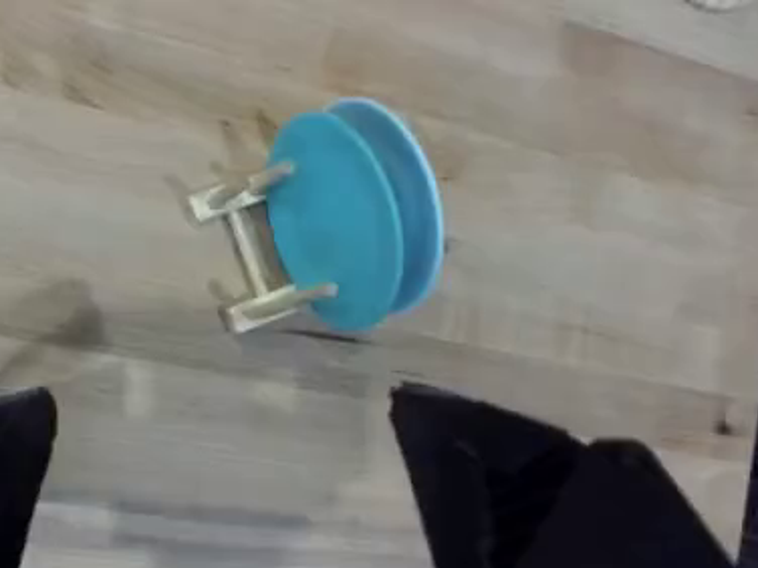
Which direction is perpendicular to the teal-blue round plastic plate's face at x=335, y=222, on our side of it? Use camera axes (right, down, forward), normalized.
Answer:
[-0.77, 0.28, -0.57]
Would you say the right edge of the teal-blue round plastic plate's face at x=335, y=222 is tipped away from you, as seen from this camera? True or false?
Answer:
false
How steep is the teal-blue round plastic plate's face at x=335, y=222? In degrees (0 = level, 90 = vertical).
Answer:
82°
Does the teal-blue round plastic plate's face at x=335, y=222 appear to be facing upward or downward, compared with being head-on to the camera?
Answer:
downward
